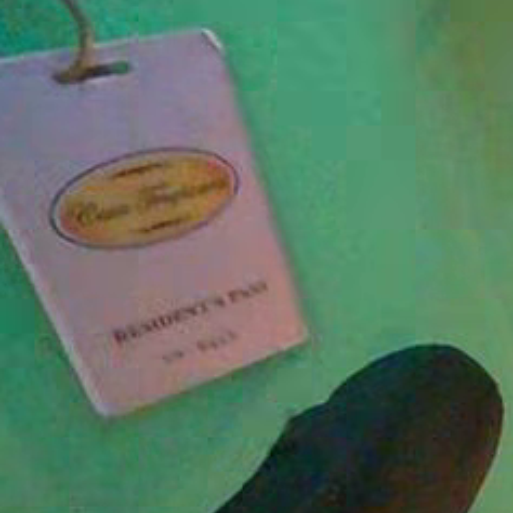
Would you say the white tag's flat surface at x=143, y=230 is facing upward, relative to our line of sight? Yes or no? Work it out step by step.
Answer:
Normal (right, down, forward): x=0.07, y=0.38, z=-0.92
Result: no
